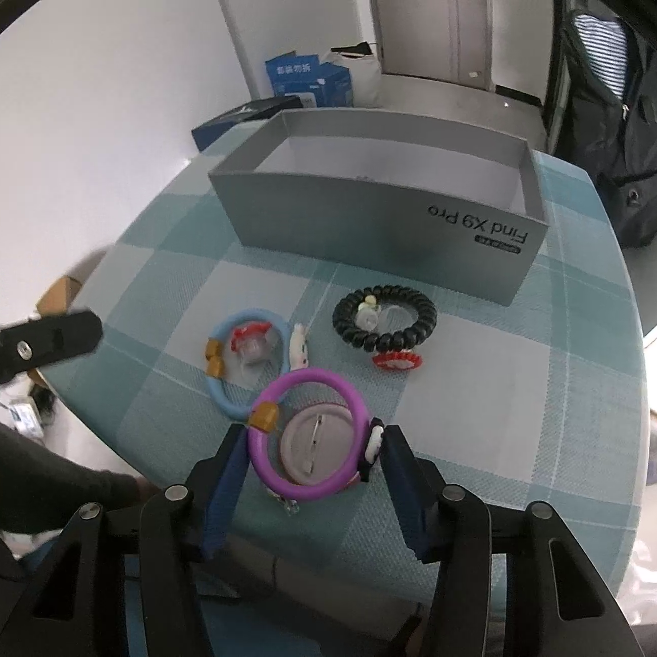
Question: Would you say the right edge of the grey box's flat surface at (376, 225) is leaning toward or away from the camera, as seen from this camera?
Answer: toward the camera

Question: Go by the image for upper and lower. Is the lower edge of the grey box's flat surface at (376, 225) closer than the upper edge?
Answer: no

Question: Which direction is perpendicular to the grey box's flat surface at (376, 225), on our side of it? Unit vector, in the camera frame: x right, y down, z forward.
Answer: x=-0.37, y=0.82, z=-0.43

